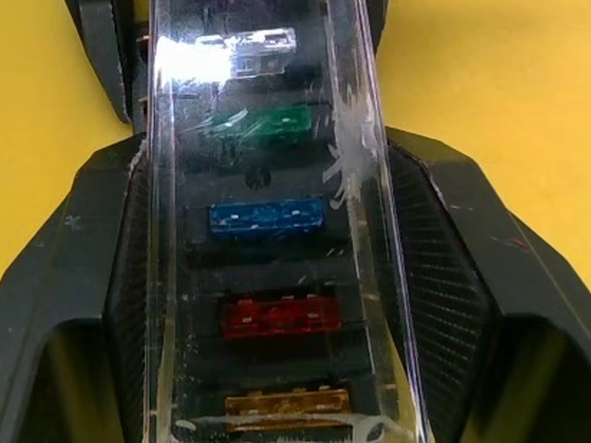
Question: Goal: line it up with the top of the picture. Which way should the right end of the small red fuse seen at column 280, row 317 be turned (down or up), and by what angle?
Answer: Turn it down by 6°.

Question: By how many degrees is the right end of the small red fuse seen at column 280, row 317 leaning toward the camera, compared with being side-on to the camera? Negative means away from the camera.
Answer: -7

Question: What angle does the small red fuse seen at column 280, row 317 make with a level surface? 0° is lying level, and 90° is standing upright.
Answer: 2°.

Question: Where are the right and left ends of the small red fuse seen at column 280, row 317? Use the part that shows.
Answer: column 338, row 311 and column 222, row 323

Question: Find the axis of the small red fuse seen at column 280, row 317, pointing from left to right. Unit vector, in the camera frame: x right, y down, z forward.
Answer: x=0.98, y=-0.11, z=0.17

